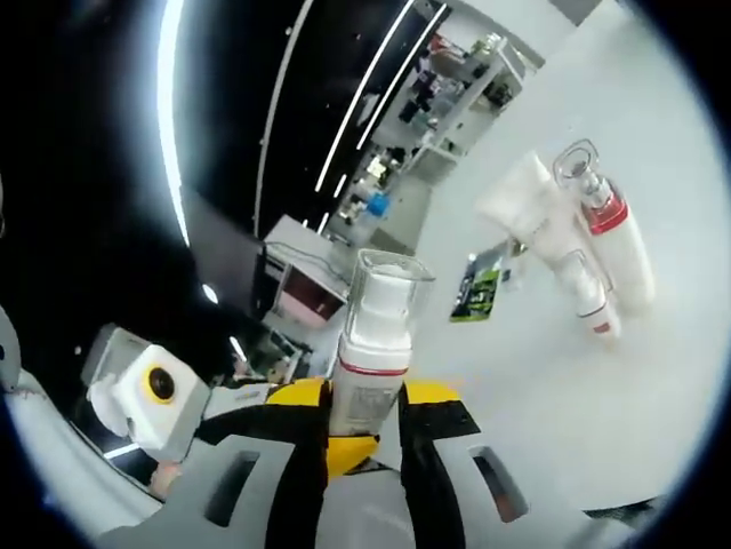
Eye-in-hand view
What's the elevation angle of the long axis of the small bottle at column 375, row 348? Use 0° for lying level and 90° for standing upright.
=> 22°
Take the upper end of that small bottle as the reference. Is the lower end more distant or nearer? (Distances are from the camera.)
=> More distant
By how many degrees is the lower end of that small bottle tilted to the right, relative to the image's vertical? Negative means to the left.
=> -13
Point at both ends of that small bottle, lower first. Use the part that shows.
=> column 352, row 440 and column 395, row 254
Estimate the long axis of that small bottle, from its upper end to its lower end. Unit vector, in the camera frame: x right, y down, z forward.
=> [-0.17, 0.95, 0.25]
